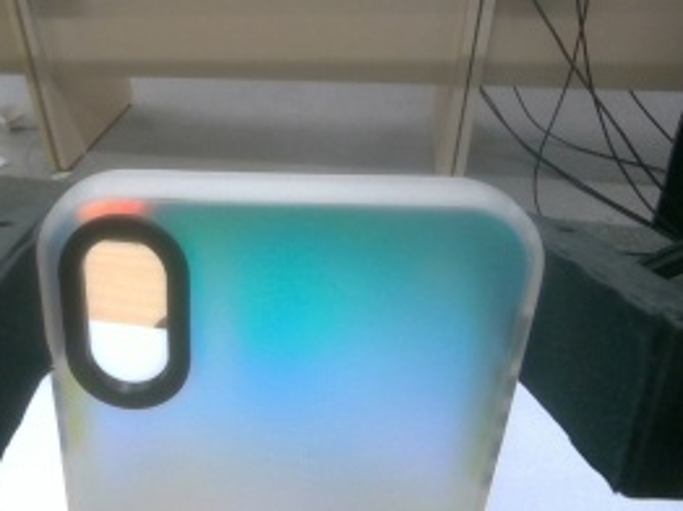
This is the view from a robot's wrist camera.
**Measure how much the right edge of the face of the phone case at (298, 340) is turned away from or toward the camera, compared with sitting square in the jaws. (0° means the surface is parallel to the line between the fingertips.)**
1 deg toward.

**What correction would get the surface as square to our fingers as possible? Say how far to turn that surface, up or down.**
Turn it 2 deg up.

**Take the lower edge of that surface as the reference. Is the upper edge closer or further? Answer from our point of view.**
Closer.

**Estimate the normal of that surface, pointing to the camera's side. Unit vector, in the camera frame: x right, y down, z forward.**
(0.19, 0.42, -0.89)

